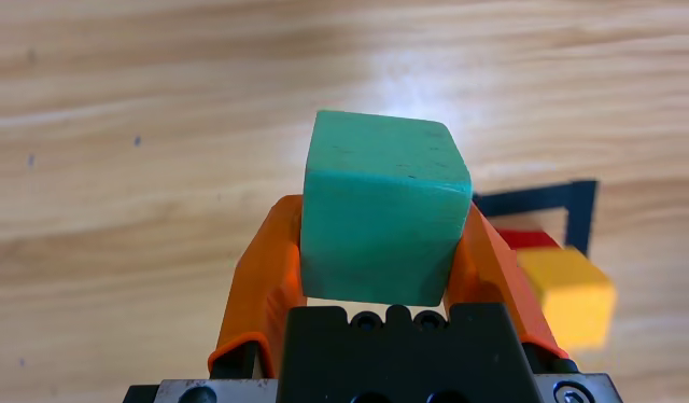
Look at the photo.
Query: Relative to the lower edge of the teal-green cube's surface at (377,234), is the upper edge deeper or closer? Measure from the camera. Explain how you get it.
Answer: Normal (right, down, forward): (-0.02, 0.55, -0.83)
Result: Closer.
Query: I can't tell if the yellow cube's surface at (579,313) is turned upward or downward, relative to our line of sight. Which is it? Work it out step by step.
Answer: Normal (right, down, forward): (0.06, 0.41, -0.91)
Result: Downward.
